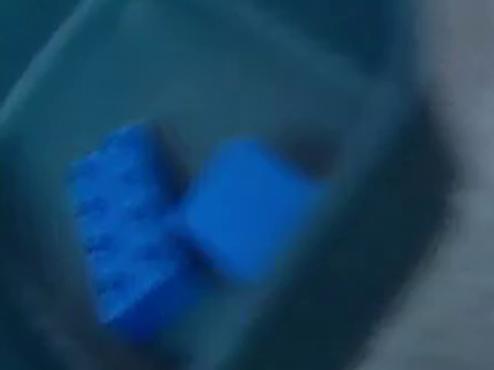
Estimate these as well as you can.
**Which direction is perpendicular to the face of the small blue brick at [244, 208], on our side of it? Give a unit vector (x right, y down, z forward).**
[-0.45, -0.43, -0.78]

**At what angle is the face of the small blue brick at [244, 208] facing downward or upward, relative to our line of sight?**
upward by 27°

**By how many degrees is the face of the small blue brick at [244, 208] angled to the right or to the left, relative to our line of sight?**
to the left by 30°

